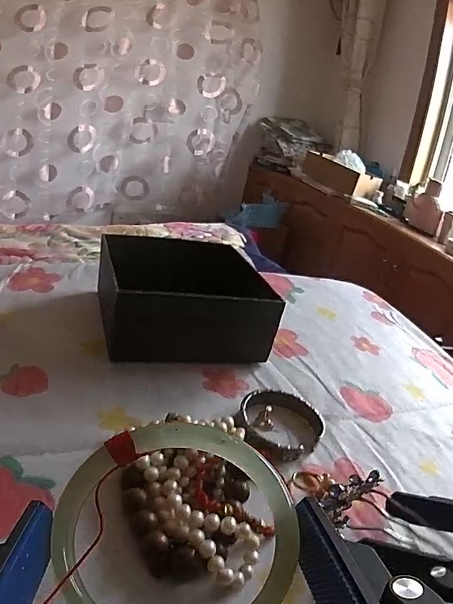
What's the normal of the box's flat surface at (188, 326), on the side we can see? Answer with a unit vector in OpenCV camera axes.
(0.29, 0.47, -0.84)
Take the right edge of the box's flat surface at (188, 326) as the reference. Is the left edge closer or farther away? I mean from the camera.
Closer.
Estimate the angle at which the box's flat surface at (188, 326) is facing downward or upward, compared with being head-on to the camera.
Down by 32 deg.
